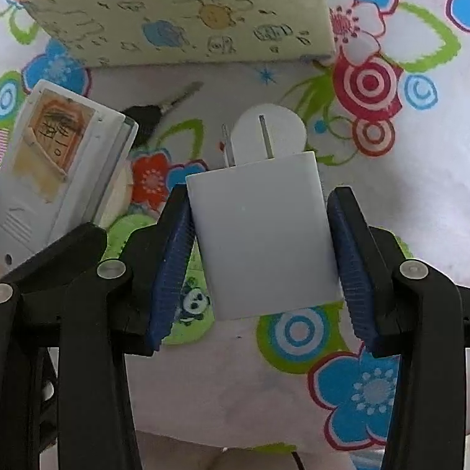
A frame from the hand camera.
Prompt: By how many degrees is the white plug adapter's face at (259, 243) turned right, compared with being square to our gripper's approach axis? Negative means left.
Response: -6

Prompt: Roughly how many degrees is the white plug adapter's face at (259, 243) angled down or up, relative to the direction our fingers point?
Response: Up by 32 degrees

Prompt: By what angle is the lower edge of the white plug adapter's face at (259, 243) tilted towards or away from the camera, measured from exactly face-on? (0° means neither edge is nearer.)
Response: Away from the camera by 5 degrees

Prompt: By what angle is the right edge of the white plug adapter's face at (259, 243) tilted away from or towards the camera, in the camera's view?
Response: Towards the camera by 5 degrees

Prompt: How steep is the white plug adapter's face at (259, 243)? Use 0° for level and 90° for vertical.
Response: 7 degrees

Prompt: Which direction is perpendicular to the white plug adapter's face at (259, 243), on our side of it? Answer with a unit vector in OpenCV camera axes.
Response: (-0.16, 0.06, -0.99)

